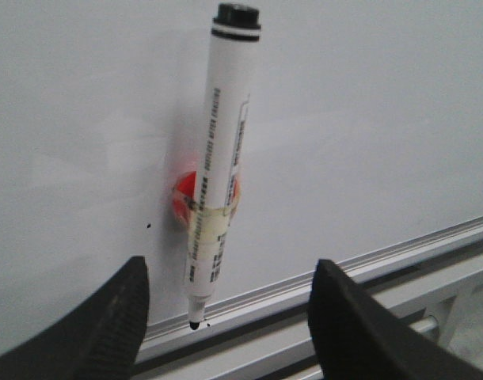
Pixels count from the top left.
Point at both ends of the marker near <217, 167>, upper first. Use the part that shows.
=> <238, 4> and <196, 329>
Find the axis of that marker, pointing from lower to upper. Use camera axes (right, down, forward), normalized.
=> x=0.14, y=-0.86, z=-0.49
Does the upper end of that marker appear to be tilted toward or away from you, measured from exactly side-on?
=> toward me
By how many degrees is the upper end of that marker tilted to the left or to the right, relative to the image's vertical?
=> 7 degrees to the right
